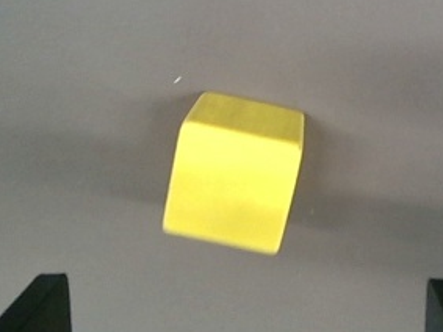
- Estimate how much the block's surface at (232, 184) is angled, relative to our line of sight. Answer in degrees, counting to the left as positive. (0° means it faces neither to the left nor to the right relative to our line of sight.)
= 8
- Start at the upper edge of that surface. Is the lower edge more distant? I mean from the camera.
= Yes.
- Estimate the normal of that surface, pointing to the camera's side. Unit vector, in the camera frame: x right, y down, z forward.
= x=-0.15, y=0.36, z=-0.92
